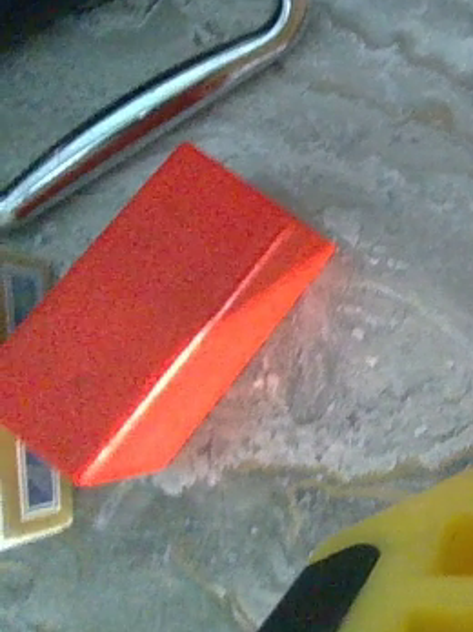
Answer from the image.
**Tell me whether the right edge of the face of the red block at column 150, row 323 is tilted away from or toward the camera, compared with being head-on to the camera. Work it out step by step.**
Normal (right, down, forward): [-0.38, -0.10, -0.92]
Result: Toward

